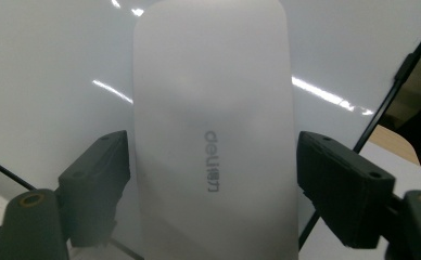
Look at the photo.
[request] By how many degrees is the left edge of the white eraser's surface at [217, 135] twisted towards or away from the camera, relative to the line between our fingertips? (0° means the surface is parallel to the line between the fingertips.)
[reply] away by 4°
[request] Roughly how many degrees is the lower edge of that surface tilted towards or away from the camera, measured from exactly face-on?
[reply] towards by 3°
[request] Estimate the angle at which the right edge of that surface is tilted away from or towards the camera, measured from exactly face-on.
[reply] away by 2°
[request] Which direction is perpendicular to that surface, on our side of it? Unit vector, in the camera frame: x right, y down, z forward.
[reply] [0.01, -0.08, -1.00]
